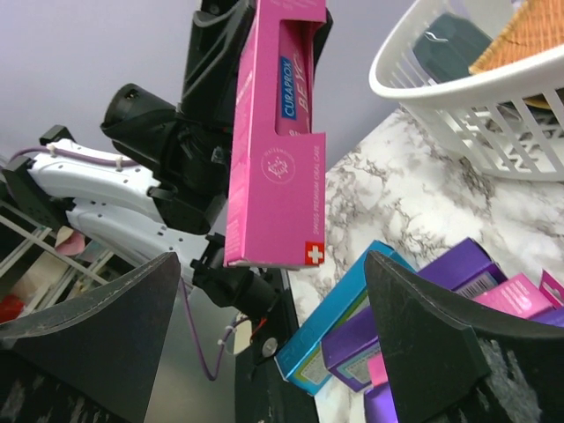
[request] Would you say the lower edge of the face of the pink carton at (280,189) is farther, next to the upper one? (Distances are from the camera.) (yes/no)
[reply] no
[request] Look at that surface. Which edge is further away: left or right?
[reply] right
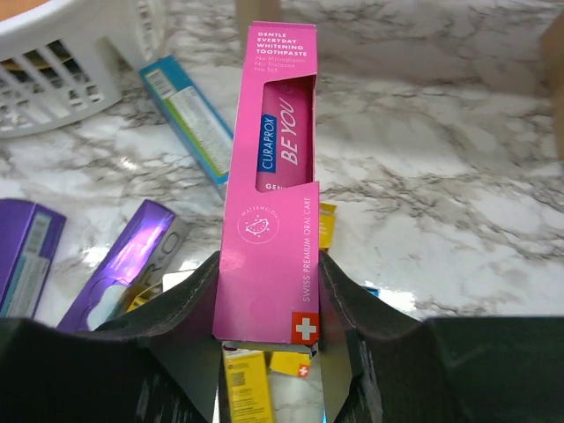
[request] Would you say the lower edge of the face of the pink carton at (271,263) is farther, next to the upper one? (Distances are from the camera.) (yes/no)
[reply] no
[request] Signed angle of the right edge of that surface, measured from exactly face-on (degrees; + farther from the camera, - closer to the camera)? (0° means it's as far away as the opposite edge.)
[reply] -2
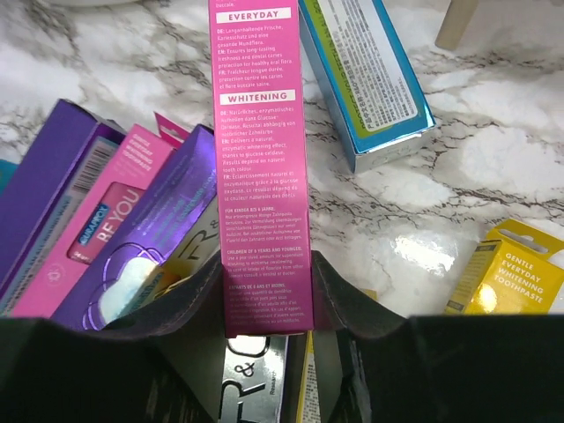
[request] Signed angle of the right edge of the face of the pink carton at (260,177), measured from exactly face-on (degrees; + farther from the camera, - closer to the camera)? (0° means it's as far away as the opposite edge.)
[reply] -6
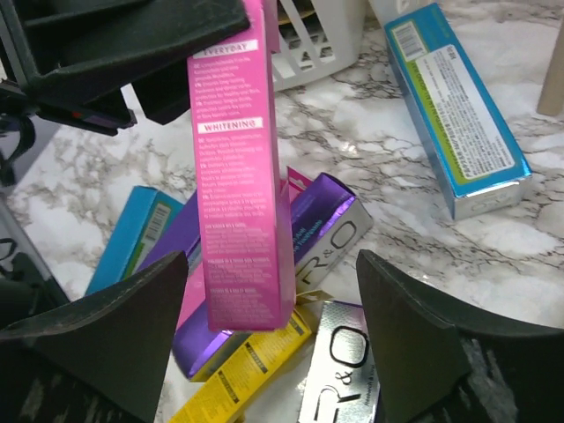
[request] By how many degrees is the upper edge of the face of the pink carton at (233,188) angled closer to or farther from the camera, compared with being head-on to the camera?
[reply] 0°
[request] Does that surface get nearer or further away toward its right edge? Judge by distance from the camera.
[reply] nearer
